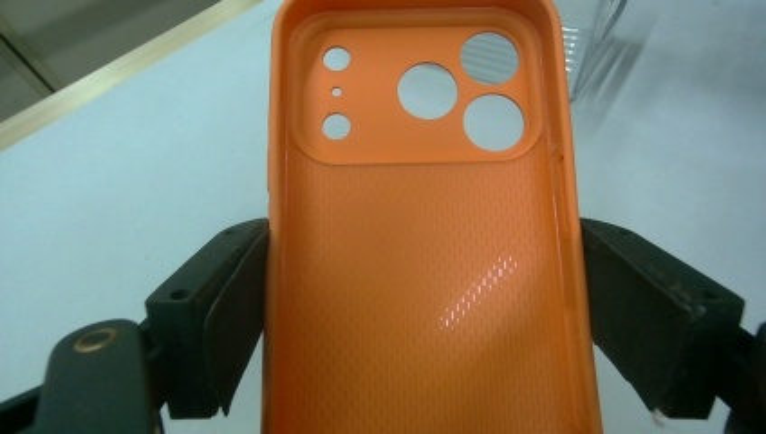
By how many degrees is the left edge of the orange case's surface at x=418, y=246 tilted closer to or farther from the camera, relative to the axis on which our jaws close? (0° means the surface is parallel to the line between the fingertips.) 0°
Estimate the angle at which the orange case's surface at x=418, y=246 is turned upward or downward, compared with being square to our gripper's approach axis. up by 27°
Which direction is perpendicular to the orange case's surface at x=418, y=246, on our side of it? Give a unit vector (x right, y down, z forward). (0.00, -0.16, -0.99)
